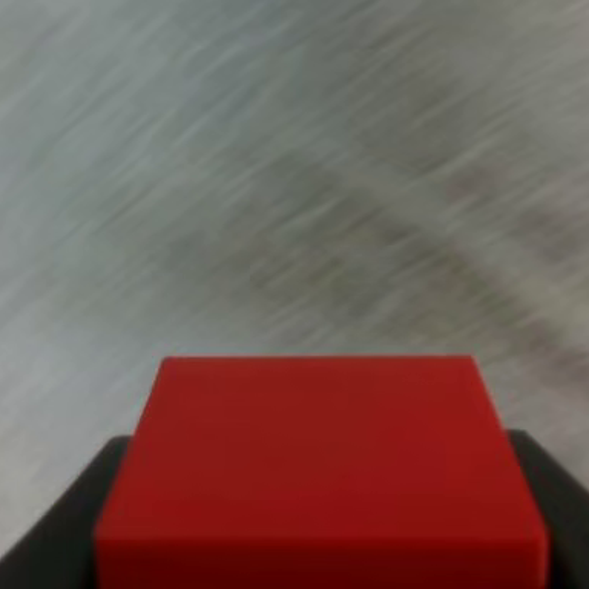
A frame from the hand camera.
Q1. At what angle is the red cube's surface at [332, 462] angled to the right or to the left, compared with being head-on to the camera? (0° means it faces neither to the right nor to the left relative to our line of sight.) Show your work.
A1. Normal (right, down, forward): [0.00, -0.94, -0.34]
Result: right by 2°

